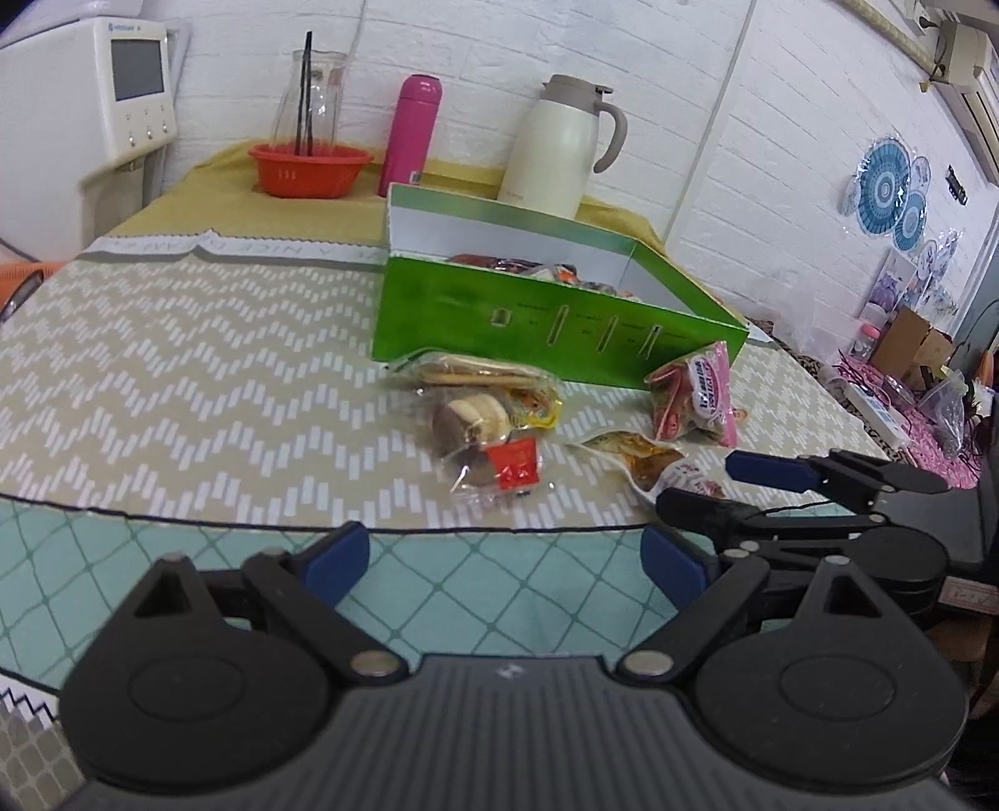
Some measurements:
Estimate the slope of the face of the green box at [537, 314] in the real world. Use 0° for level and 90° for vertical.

89°

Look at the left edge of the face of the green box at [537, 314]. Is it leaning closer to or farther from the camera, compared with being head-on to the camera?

closer

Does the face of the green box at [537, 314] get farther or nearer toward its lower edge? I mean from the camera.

farther

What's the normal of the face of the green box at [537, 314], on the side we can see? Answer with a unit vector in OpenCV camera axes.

[0.20, 0.63, -0.75]

